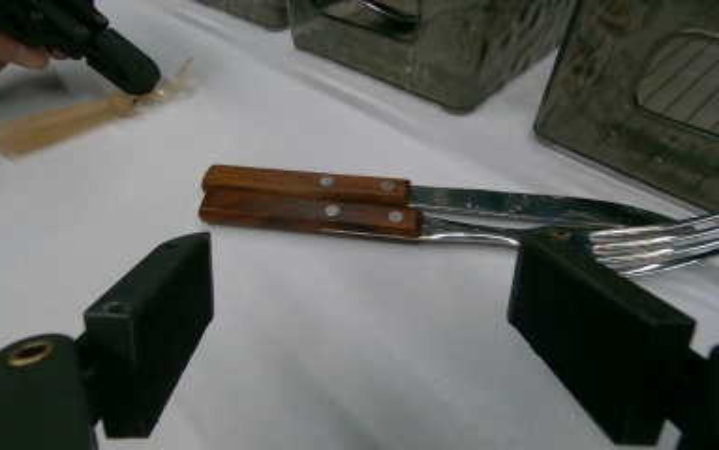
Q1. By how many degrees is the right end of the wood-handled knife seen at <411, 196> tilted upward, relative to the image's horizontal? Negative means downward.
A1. -6

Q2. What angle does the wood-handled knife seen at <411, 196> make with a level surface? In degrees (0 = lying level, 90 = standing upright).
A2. 4°

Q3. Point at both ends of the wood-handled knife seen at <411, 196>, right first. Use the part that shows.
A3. <670, 221> and <203, 176>

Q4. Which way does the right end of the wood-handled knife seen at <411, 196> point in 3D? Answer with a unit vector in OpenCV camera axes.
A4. [0.99, 0.11, -0.08]

